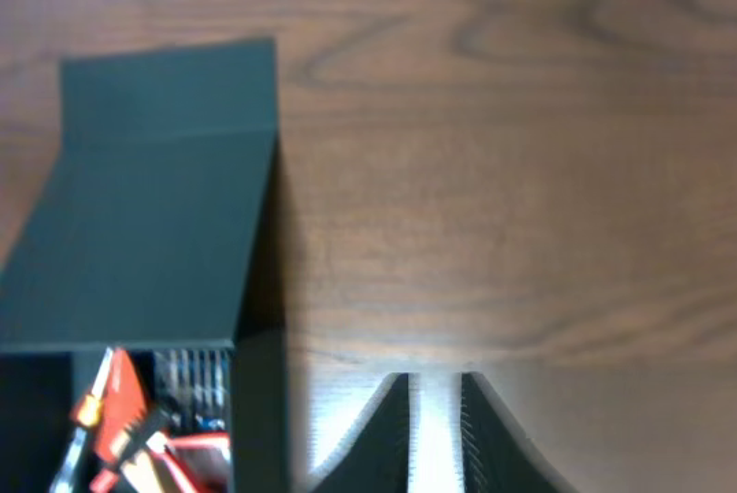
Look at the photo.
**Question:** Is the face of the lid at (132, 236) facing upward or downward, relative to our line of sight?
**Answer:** Up.

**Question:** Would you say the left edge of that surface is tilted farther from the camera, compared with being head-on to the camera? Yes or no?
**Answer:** Yes.

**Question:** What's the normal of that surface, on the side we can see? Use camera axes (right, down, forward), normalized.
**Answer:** [-0.24, -0.46, -0.86]

